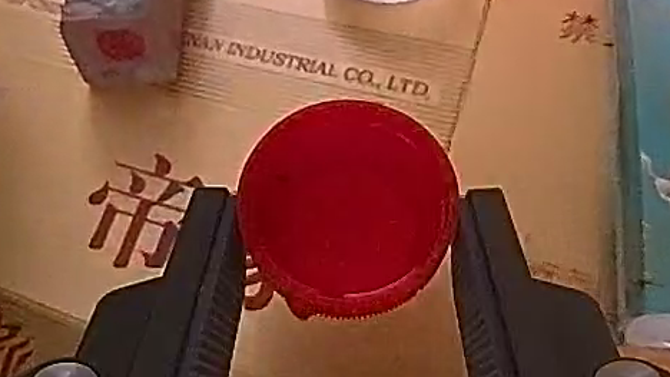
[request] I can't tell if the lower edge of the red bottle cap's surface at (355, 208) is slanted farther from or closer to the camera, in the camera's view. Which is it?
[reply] closer to the camera
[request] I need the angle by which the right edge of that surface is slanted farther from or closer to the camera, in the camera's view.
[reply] 6° closer to the camera
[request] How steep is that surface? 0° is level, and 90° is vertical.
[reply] 8°
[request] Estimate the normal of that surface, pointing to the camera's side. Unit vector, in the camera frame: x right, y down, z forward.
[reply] (-0.13, -0.30, -0.95)
